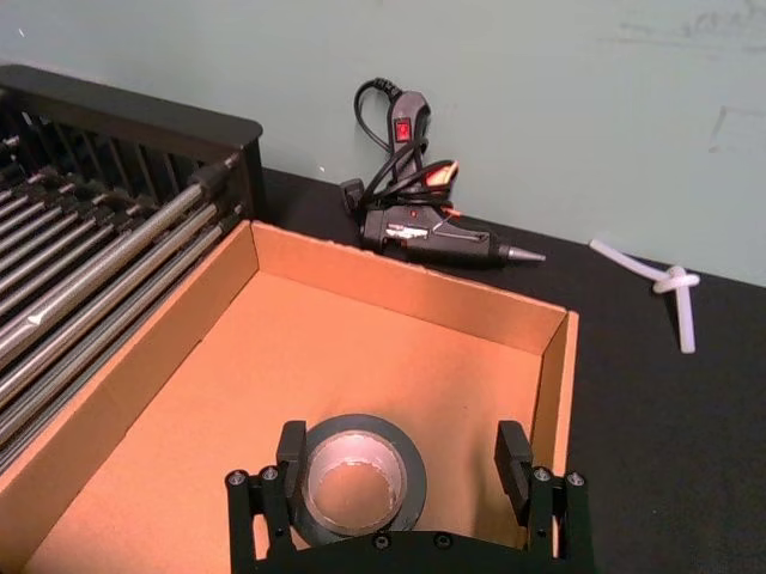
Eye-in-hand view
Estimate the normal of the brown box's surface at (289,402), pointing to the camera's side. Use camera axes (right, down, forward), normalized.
x=0.04, y=-0.71, z=-0.70
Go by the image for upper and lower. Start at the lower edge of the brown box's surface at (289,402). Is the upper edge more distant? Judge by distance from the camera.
Yes.
